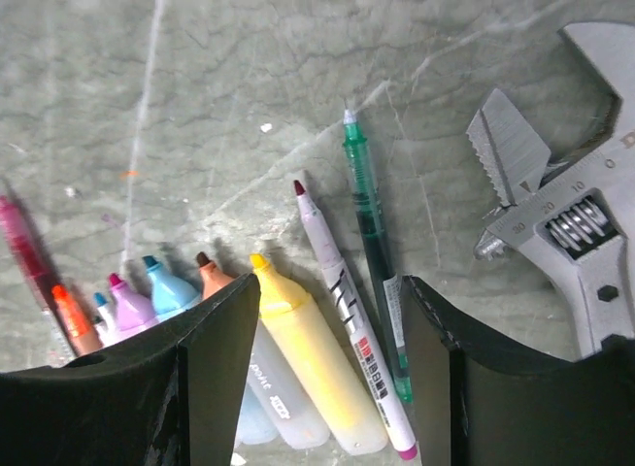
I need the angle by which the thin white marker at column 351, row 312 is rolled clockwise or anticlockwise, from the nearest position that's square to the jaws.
23 degrees anticlockwise

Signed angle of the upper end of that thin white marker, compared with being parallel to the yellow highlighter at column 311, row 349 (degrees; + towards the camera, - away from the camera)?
3

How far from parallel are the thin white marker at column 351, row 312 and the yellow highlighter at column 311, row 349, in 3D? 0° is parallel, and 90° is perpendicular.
7 degrees

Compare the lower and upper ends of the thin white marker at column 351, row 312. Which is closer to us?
upper

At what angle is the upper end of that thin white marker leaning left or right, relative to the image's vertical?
22 degrees left

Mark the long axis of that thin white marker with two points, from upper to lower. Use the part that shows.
column 298, row 179 and column 410, row 460

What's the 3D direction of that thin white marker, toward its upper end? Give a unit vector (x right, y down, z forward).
[-0.36, -0.90, -0.26]

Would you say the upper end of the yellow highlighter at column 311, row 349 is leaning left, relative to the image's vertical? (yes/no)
yes

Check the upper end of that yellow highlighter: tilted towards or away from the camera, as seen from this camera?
towards

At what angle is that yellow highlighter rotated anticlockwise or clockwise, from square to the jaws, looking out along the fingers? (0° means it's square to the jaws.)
31 degrees anticlockwise

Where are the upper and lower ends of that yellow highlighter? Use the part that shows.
column 255, row 252 and column 373, row 454

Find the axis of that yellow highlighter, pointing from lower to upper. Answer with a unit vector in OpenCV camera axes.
[-0.46, -0.86, -0.21]

